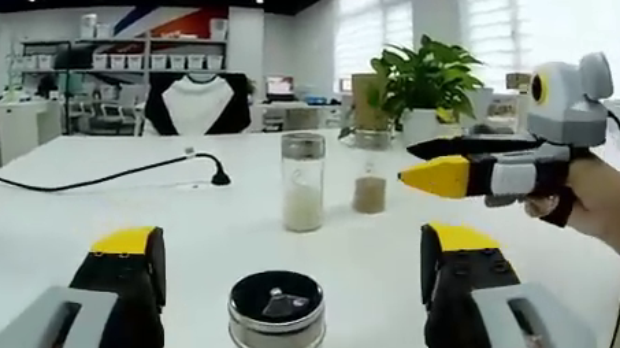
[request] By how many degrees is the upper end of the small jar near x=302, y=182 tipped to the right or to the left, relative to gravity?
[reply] Left by 3°
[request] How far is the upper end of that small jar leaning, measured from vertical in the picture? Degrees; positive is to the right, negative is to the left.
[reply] -1
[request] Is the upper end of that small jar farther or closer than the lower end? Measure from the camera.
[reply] Closer
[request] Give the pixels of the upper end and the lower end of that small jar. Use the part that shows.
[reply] x=301, y=133 and x=303, y=231
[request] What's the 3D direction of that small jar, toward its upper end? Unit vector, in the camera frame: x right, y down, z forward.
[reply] [-0.01, -0.95, -0.30]
